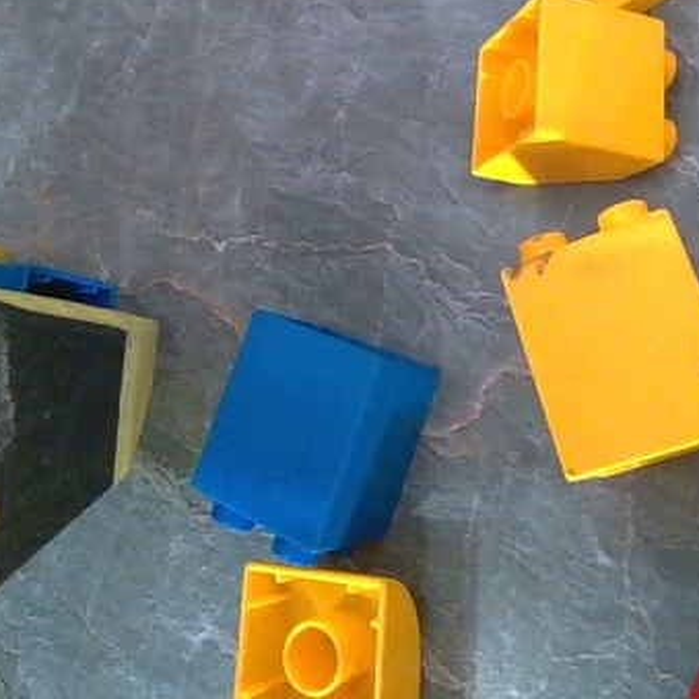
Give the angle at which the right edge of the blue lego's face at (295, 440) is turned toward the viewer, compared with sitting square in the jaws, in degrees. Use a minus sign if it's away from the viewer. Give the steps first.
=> Normal (right, down, forward): [-0.44, -0.10, -0.89]
Line between the fingertips: [1.00, 0.00, -0.05]
Result: 23
